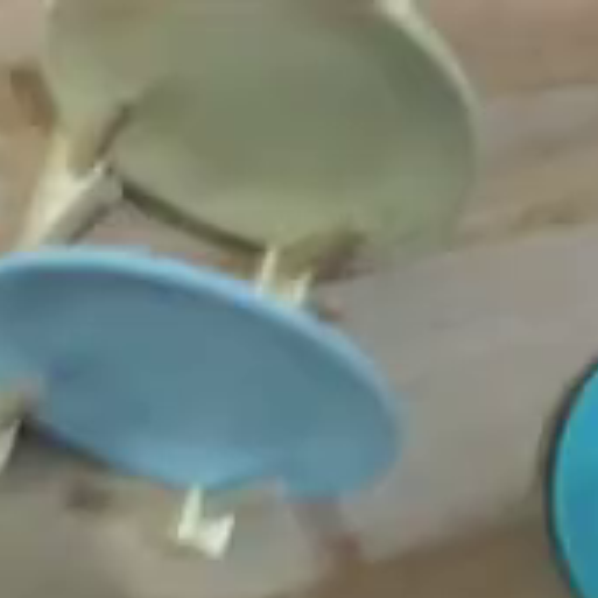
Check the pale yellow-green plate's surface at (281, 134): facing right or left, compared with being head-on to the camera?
Left.
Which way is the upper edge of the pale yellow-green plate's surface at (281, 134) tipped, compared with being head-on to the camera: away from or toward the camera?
Toward.
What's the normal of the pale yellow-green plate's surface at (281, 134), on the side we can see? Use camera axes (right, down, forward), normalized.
[-0.24, 0.83, -0.50]
